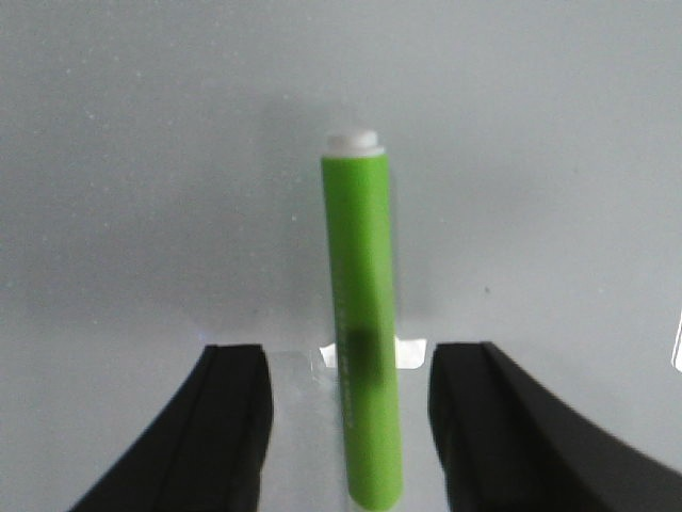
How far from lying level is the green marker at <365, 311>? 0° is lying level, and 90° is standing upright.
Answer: 4°
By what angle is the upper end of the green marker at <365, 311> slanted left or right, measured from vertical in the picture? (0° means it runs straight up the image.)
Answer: 2° left
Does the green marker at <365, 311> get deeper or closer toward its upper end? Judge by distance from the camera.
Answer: closer
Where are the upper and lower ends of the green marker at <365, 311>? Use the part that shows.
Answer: <357, 131> and <373, 510>
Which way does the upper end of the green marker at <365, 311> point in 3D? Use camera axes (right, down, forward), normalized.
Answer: x=-0.05, y=-0.95, z=-0.32
